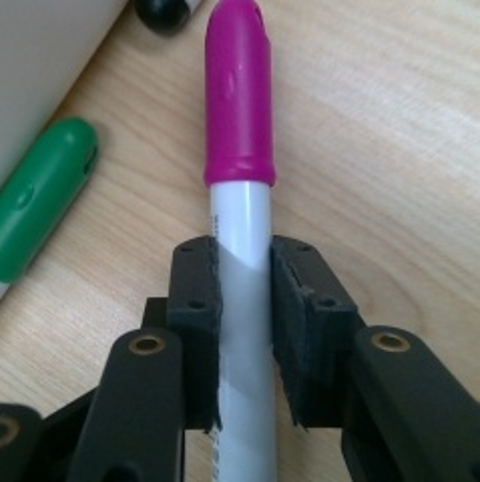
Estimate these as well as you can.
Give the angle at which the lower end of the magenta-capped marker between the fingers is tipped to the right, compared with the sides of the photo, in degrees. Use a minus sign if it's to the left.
2
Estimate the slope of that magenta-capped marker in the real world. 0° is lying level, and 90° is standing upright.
2°
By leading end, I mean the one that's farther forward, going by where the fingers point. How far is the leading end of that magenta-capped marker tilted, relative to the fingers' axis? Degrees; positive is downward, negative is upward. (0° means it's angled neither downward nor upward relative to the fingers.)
-69
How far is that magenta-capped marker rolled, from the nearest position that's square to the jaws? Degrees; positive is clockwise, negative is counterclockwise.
-2
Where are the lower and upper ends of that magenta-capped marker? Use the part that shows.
(240, 184) and (235, 0)
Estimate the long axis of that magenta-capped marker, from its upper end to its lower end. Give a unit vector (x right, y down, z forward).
[0.03, 1.00, -0.04]
